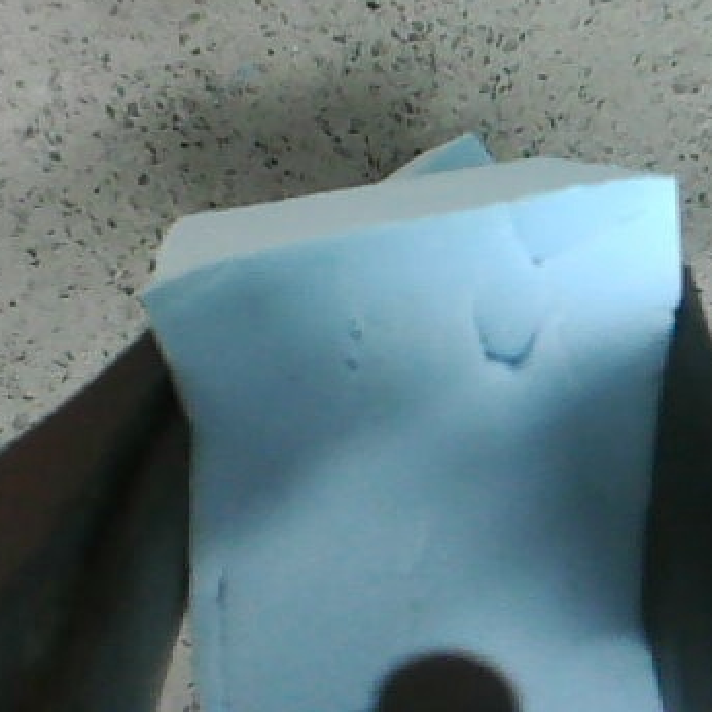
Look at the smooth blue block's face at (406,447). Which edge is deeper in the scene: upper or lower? lower
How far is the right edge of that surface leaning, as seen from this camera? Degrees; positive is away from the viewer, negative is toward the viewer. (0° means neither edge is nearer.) 6
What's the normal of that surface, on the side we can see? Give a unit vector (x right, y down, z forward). [0.05, 0.33, -0.94]
